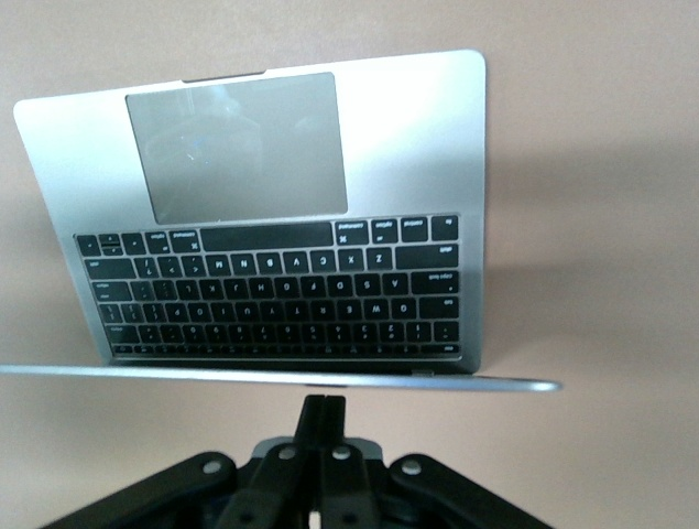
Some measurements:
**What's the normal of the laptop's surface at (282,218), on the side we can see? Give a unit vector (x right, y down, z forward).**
x=-0.15, y=0.35, z=-0.92

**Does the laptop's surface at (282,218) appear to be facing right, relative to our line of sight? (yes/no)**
no

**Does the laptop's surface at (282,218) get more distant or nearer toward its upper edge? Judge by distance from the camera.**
nearer

